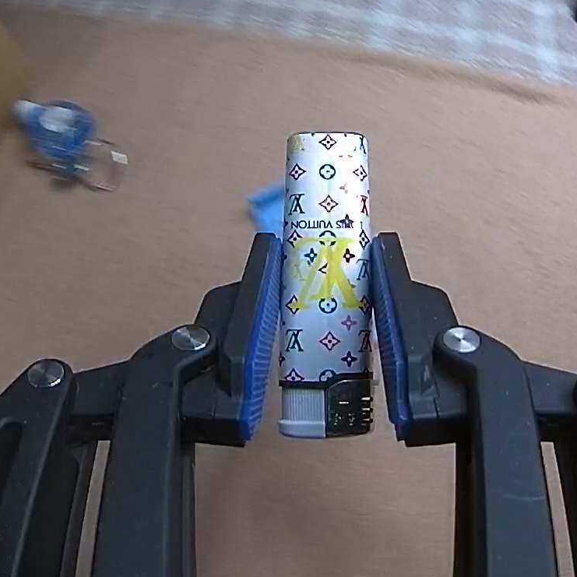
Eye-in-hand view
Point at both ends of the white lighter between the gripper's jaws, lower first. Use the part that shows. x=323, y=438 and x=329, y=131
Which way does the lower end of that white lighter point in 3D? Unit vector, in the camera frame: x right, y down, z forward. x=-0.05, y=0.97, z=-0.25
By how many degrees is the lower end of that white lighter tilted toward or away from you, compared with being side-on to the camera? toward me by 17°
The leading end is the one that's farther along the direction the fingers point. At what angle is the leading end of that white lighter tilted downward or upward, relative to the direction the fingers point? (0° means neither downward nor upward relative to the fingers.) upward by 41°
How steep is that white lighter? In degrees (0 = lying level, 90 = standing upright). 1°
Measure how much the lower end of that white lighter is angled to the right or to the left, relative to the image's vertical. to the left by 1°
